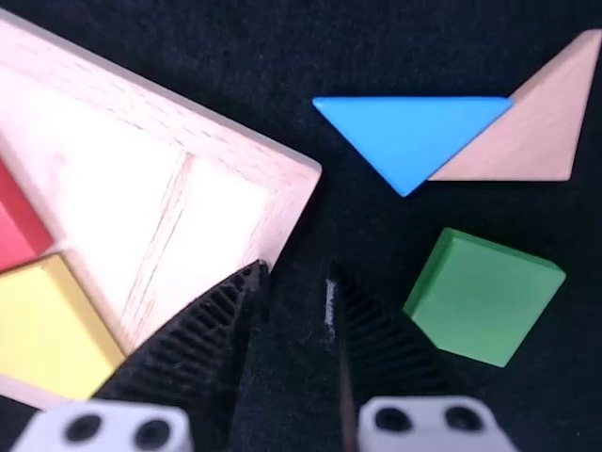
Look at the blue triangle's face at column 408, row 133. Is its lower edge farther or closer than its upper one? farther
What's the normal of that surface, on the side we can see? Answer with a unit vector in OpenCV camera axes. [-0.06, 0.41, -0.91]
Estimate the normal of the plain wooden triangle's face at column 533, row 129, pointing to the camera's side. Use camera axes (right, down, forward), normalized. [-0.03, 0.42, -0.91]
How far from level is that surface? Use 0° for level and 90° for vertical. 1 degree
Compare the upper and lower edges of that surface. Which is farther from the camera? the lower edge
